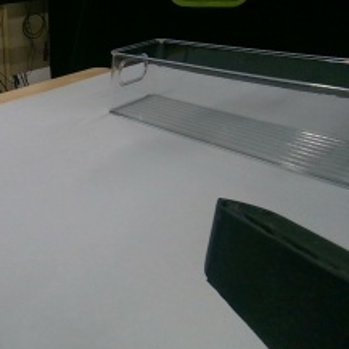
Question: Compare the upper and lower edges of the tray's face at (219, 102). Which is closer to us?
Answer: upper

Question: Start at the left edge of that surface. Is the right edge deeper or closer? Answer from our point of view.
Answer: closer

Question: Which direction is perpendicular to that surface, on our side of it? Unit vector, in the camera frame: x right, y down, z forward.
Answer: [-0.52, 0.37, -0.77]

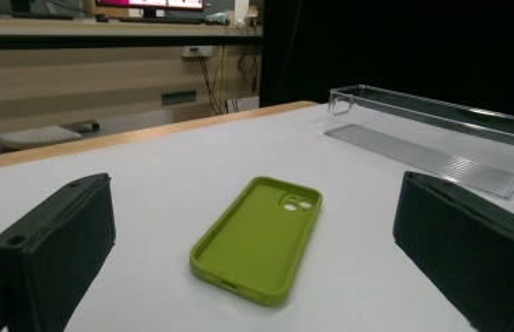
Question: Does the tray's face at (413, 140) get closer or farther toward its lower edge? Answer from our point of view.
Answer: farther

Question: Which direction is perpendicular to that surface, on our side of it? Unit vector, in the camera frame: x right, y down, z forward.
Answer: [-0.71, 0.26, -0.66]

